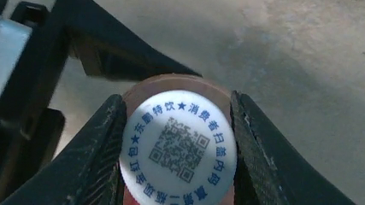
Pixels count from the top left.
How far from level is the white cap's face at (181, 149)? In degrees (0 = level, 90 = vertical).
12°
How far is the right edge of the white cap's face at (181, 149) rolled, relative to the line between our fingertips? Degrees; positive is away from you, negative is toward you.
-1
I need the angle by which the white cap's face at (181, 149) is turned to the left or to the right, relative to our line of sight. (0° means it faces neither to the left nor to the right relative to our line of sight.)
left by 1°
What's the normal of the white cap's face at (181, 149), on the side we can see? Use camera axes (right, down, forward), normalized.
(-0.02, -0.06, -1.00)
